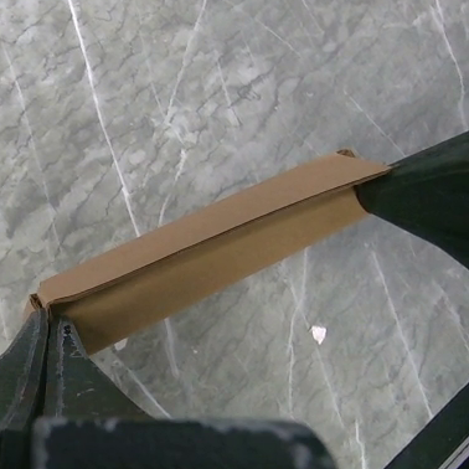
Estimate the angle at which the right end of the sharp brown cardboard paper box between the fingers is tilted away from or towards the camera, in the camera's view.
30 degrees away
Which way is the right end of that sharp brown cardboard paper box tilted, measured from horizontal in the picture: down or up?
up
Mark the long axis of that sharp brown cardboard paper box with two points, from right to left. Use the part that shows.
(384, 162) and (39, 333)
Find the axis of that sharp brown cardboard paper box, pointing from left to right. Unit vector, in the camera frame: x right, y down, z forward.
[0.77, -0.39, 0.51]
